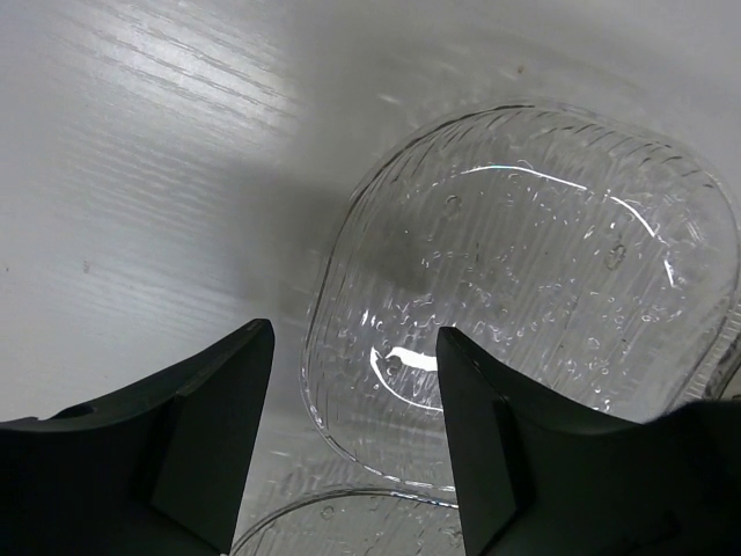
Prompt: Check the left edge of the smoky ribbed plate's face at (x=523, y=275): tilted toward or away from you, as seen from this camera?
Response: Toward

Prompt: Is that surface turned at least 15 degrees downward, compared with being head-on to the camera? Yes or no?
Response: Yes

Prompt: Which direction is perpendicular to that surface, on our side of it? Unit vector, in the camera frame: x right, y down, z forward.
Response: (0.09, 0.38, -0.92)

